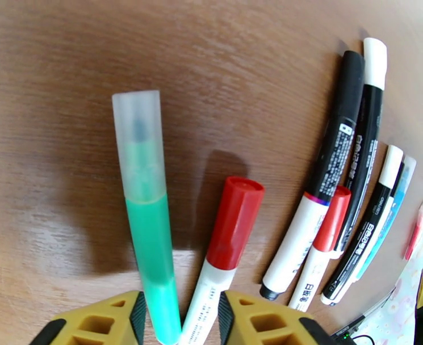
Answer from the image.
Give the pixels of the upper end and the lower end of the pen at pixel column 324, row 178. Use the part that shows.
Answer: column 354, row 52 and column 265, row 298
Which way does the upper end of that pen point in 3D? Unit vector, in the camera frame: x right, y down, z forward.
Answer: [0.30, -0.93, -0.20]
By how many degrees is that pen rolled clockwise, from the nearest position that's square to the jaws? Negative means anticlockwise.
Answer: 16
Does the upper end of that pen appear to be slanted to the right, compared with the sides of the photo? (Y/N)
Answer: Y
